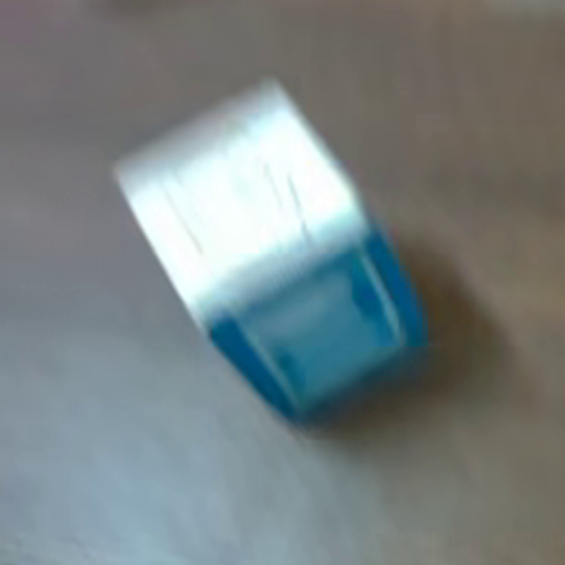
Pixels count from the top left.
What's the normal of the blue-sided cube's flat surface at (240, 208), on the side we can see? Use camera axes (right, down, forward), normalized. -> (-0.38, -0.59, -0.72)
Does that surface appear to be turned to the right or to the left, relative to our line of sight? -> to the left
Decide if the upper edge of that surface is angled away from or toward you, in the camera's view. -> away from me
